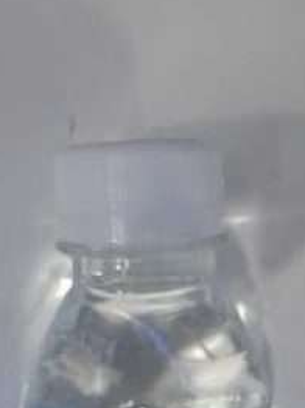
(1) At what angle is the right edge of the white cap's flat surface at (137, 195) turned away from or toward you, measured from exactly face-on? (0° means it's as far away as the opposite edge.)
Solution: 3 deg away from me
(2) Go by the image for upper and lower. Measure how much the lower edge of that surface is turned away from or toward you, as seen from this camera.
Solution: 6 deg away from me
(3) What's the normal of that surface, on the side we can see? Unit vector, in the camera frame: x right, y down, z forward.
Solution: (0.07, 0.12, -0.99)
